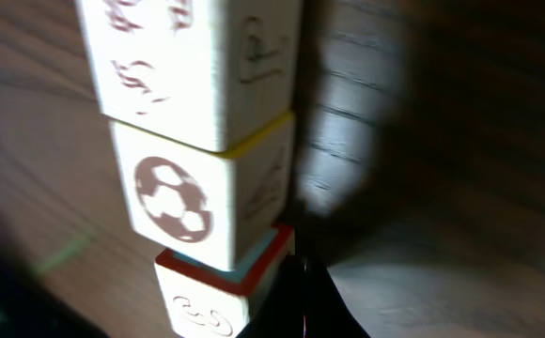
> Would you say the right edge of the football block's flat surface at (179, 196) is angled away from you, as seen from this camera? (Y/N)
N
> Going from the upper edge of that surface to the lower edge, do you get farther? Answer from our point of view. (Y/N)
Y
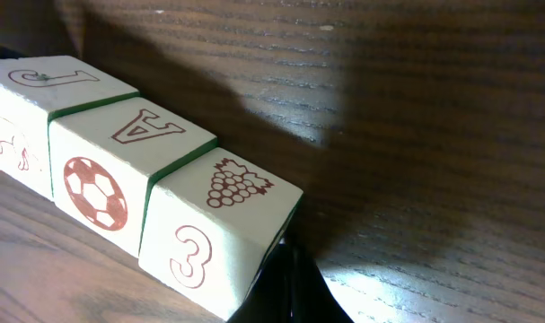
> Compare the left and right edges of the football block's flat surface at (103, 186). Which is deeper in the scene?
left
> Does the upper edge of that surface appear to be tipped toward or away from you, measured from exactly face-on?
toward
